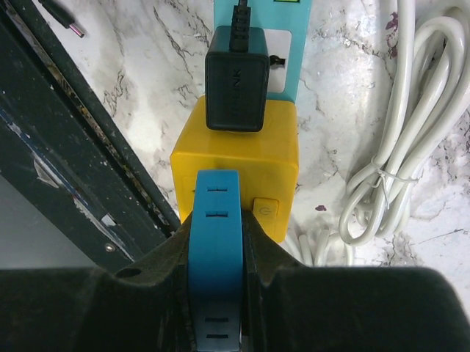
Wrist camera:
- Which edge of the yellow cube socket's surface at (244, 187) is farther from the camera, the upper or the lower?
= the lower edge
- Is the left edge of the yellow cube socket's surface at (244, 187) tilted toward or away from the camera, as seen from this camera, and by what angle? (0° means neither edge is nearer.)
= away from the camera by 7 degrees
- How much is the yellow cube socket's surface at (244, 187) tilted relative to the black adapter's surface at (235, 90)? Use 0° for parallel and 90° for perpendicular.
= 1 degree
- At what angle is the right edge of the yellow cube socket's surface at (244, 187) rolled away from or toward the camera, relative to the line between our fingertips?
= toward the camera by 7 degrees
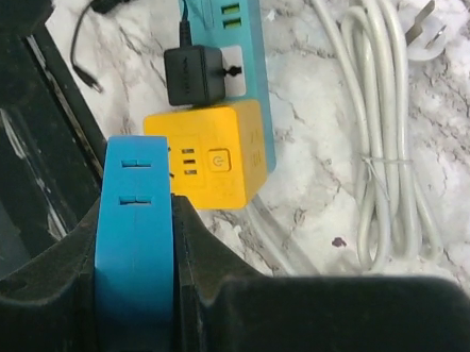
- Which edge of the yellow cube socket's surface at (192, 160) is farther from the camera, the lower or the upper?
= the lower edge
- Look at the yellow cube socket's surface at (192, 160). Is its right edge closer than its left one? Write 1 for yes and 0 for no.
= 1
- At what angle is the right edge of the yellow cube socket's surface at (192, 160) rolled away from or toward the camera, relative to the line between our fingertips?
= toward the camera by 25 degrees
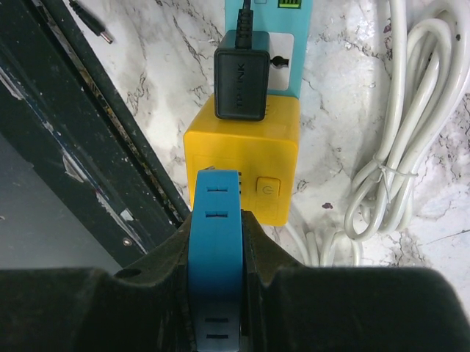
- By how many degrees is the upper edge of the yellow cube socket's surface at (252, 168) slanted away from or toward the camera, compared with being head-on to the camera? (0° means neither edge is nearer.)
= toward the camera by 32 degrees
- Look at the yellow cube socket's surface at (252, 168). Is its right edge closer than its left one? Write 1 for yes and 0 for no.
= 1
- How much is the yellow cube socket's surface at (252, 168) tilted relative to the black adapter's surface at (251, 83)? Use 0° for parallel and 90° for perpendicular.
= 3 degrees
